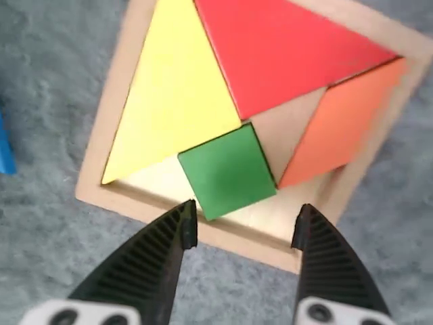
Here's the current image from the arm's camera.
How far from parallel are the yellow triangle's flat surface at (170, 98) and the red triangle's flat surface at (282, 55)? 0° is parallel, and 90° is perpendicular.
2°.
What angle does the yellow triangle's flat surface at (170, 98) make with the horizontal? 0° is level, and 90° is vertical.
1°.
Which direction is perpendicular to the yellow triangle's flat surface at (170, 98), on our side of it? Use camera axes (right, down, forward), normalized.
x=-0.01, y=0.28, z=-0.96
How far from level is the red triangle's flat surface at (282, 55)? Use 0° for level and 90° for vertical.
2°.
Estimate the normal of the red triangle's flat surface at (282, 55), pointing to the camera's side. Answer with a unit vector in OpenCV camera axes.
x=0.03, y=0.26, z=-0.97
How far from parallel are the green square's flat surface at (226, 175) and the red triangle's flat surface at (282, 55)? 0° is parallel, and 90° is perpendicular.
3°.
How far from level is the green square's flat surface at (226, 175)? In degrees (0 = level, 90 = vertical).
1°.
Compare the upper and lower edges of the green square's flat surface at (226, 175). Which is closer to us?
Upper.
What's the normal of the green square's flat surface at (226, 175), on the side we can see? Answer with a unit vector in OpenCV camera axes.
x=-0.01, y=0.30, z=-0.96
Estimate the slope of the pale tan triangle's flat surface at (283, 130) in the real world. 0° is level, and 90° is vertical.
2°.
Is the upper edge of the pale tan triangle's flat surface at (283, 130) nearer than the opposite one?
Yes.
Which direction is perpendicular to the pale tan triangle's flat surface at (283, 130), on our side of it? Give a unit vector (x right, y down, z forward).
x=-0.02, y=0.29, z=-0.96
